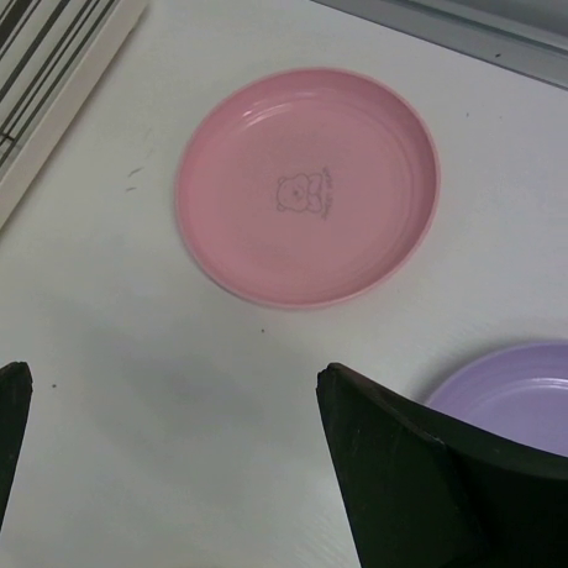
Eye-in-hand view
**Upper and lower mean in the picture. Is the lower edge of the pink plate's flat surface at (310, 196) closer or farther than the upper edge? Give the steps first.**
Normal (right, down, forward): (-0.06, -0.23, -0.97)
Result: Closer

